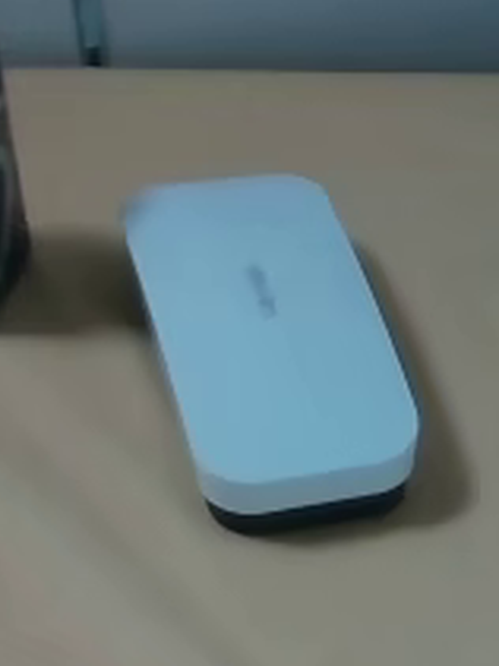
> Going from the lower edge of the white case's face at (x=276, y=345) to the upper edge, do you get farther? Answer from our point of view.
Yes
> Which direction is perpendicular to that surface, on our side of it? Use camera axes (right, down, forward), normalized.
(-0.03, -0.74, -0.67)
